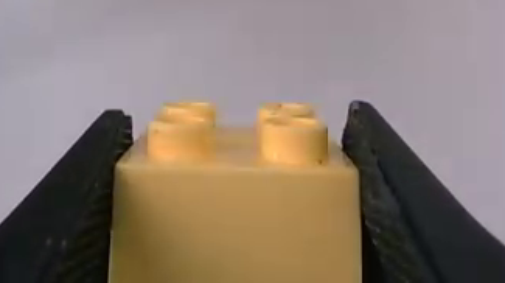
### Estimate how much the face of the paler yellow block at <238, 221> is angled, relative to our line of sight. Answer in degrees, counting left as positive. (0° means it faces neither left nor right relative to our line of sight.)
-1

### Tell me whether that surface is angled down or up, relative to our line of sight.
down

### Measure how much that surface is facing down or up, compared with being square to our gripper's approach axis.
up by 34 degrees

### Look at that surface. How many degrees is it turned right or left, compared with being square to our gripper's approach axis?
right by 1 degree

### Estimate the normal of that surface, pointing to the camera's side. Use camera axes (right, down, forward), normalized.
x=0.04, y=0.21, z=-0.98

